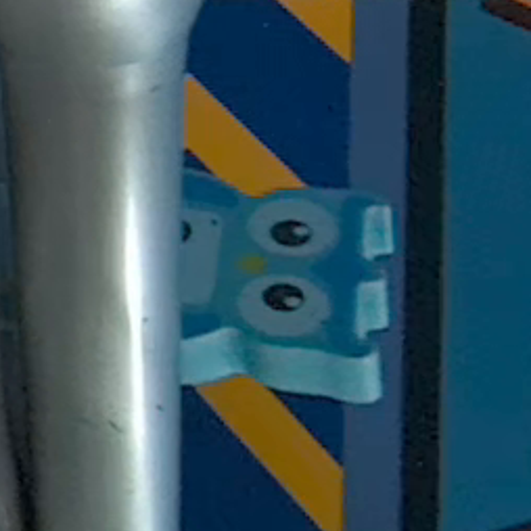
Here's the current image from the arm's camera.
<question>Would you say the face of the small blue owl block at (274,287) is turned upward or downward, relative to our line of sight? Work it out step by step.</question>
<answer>Normal (right, down, forward): [-0.05, -0.58, -0.81]
Result: Up.</answer>
